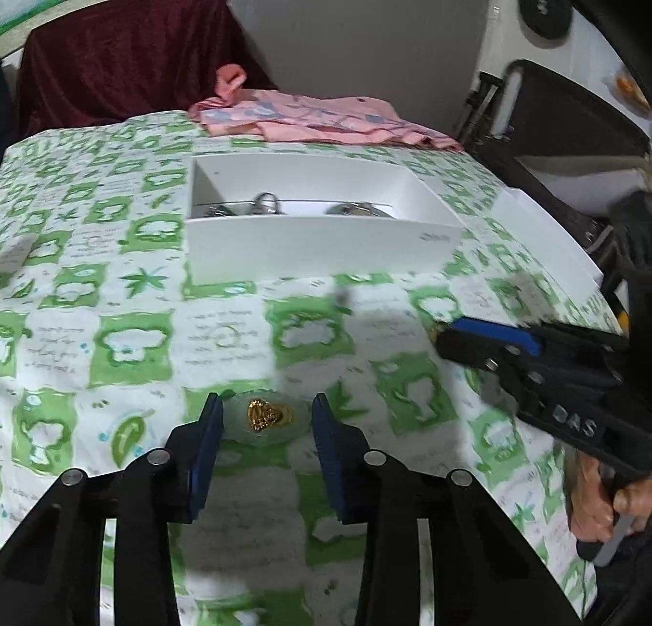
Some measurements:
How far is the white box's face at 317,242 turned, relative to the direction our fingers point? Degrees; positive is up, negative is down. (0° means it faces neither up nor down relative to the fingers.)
-40

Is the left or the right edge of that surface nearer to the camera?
Left.

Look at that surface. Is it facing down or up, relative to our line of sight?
Down.

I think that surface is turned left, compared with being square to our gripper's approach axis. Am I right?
No.

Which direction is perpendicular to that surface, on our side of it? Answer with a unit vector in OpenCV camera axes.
x=0.28, y=0.78, z=-0.56

